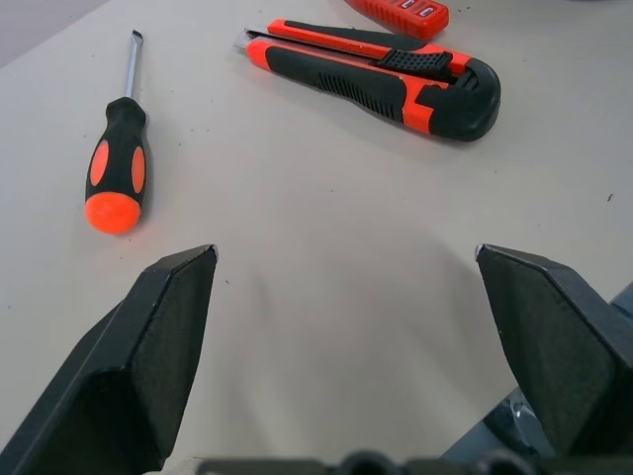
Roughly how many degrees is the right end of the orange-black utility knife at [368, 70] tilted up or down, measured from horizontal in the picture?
16 deg down
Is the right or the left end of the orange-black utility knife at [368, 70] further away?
left
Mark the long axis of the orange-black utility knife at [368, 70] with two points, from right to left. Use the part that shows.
[499, 109] and [237, 32]
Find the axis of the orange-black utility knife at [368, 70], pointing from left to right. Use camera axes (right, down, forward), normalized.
[0.71, 0.46, -0.53]
